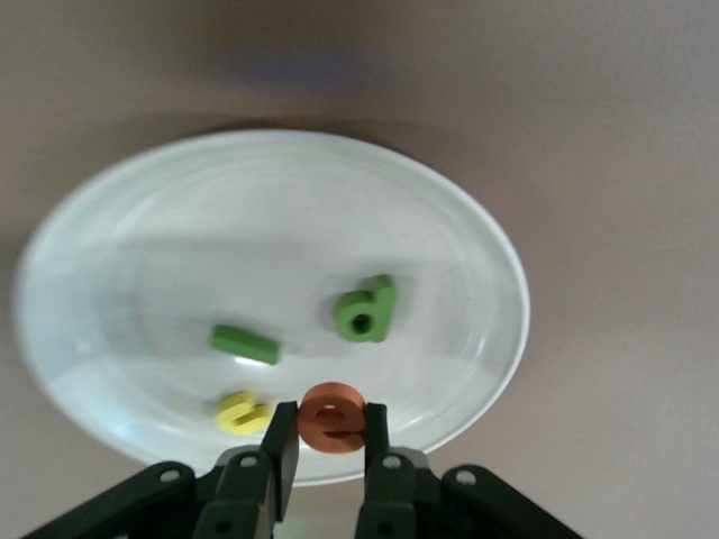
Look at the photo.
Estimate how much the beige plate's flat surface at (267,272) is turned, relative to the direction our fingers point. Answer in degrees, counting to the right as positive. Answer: 5
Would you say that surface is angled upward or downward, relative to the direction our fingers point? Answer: Down
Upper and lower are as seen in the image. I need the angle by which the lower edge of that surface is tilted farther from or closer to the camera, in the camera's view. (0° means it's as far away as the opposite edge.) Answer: Farther by 37 degrees
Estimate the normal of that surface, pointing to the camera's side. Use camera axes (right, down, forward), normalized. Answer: x=0.08, y=0.59, z=-0.80
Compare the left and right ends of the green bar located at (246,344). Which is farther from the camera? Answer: Right
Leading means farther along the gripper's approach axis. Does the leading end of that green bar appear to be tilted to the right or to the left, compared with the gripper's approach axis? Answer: Right
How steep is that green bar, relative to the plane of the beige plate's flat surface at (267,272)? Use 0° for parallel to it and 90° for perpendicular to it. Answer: 2 degrees
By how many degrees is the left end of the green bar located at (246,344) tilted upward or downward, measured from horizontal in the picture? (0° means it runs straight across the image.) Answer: Up by 18 degrees
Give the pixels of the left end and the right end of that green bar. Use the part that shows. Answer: (210,333) and (280,356)
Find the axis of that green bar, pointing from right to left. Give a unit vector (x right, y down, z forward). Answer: x=-0.87, y=-0.37, z=-0.33
